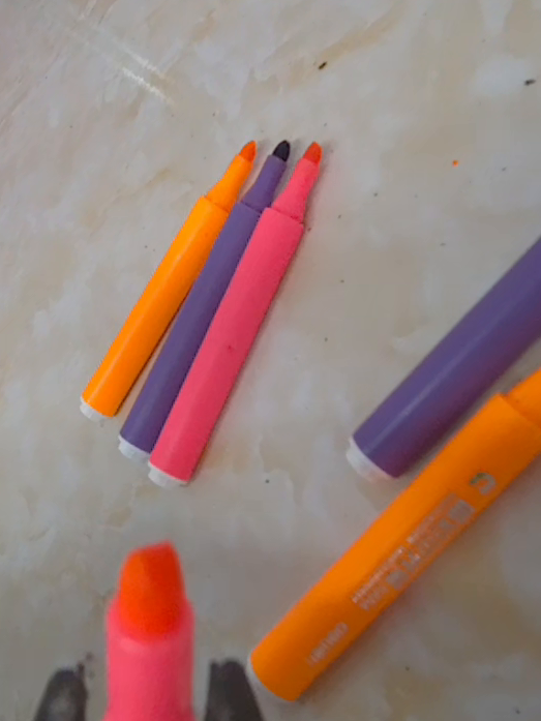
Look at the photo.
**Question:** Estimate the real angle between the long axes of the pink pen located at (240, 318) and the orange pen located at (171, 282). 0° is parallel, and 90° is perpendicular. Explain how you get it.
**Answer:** Ends: upper (320, 145); lower (162, 486)
Axis, lower to upper (right, down, forward): x=0.44, y=-0.90, z=-0.02
Other ends: upper (254, 143); lower (90, 418)
Other axis, lower to upper: x=0.55, y=-0.82, z=-0.16
Result: 11°

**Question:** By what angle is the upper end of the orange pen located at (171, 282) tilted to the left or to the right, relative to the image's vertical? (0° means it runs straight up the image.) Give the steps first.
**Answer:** Ends: upper (254, 143); lower (90, 418)
Result: right by 31°

